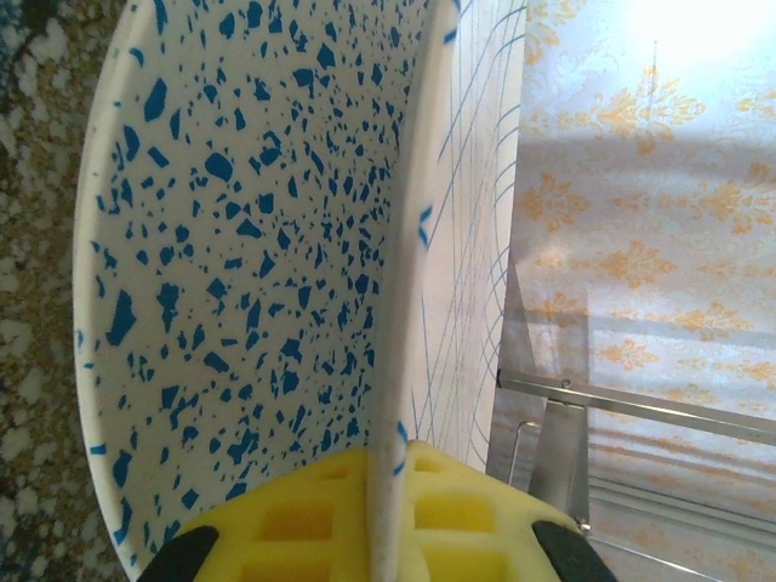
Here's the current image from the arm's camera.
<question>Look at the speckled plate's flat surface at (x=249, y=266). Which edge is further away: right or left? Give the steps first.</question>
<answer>Normal (right, down, forward): x=0.91, y=0.13, z=-0.39
Result: the right edge</answer>
